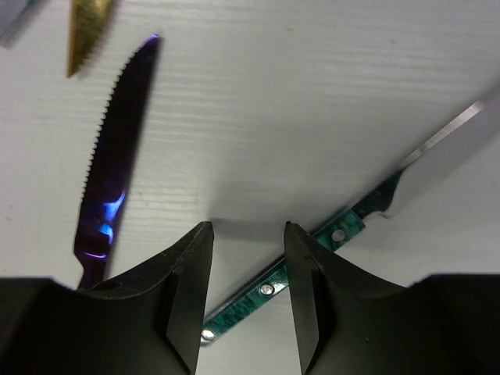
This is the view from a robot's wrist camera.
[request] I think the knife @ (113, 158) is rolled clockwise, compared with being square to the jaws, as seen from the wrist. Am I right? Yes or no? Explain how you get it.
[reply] Ends: upper (143, 30); lower (84, 288)
Axis, lower to upper (right, down, forward): x=0.37, y=-0.86, z=-0.36
Fingers: x=0.00, y=-0.76, z=0.65
Result: yes
